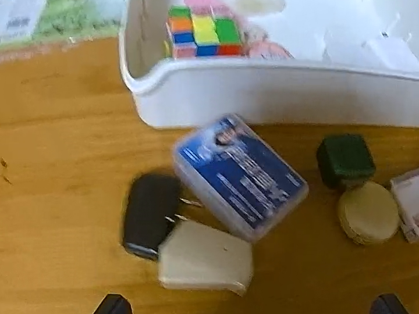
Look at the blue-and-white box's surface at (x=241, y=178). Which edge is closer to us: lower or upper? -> Lower
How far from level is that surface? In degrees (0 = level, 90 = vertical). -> 1 degree
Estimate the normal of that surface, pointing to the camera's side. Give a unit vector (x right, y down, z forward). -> [0.06, -0.51, -0.86]
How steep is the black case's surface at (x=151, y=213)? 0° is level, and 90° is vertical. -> 1 degree
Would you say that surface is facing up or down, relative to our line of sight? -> Up
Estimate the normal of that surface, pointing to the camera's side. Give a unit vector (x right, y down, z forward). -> [0.07, -0.50, -0.86]
